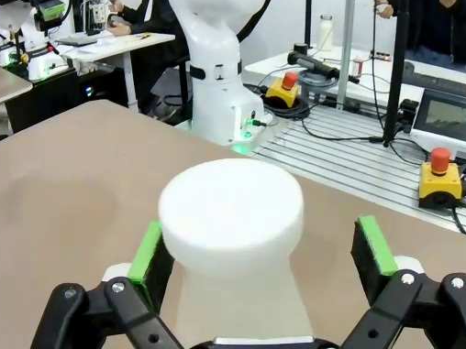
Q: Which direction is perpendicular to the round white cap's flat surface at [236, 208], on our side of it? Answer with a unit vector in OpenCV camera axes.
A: [-0.07, -0.83, -0.55]
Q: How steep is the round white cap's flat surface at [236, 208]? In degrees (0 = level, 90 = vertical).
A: 1°
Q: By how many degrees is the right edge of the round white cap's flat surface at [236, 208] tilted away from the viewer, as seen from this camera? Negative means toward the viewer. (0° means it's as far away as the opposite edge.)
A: -6
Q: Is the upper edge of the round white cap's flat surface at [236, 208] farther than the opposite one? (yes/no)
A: yes
